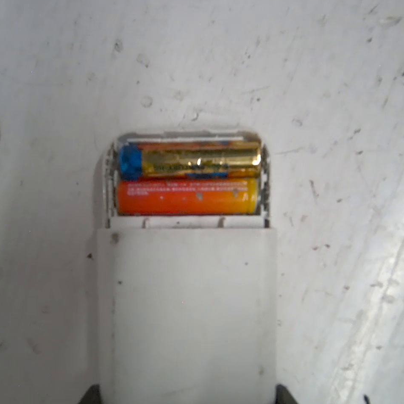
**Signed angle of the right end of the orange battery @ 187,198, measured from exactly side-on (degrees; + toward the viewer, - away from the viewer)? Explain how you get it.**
Ends: right 258,198; left 116,198
Axis, left to right (right, down, forward): x=1.00, y=0.00, z=-0.04
Result: 6

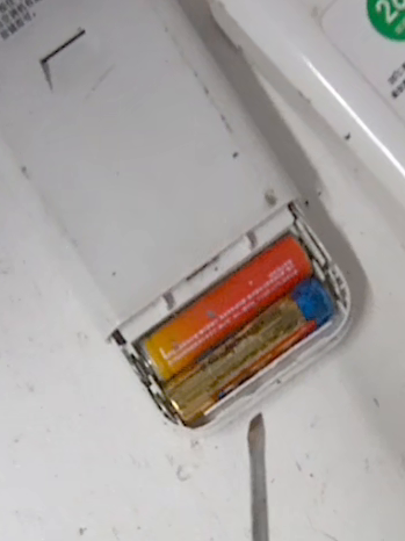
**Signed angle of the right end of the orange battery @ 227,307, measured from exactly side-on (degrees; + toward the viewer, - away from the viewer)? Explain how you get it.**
Ends: right 304,249; left 150,365
Axis, left to right (right, down, forward): x=0.82, y=-0.57, z=0.06
Result: -3

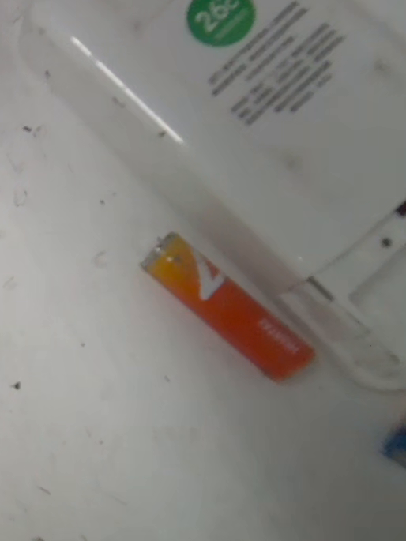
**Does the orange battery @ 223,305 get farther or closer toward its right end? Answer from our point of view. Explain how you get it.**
Ends: right 300,369; left 154,247
Axis, left to right (right, down, forward): x=0.71, y=0.69, z=0.18
Result: Farther.

